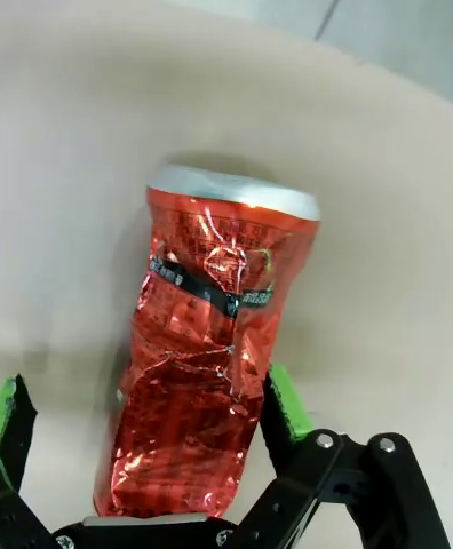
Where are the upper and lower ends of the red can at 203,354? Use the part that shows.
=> 239,174 and 155,532
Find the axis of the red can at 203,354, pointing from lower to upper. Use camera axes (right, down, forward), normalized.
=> x=0.20, y=-0.97, z=-0.13
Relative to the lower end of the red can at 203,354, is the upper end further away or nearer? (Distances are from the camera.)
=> nearer
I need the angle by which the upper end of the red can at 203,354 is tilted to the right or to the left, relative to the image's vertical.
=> right by 13 degrees
